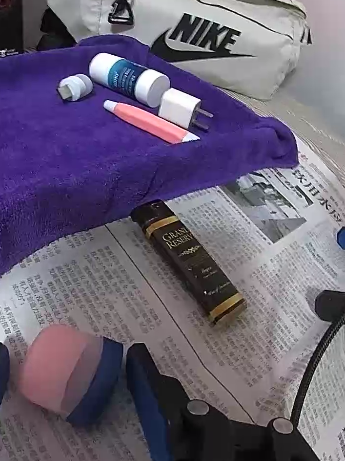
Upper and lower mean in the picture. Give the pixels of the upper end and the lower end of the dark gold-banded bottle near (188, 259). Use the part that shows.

(141, 202) and (232, 318)

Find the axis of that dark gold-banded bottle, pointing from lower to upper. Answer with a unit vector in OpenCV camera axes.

(-0.59, -0.69, 0.41)

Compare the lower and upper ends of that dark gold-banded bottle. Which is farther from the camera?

Upper

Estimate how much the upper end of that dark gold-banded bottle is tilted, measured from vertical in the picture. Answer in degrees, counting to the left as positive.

38

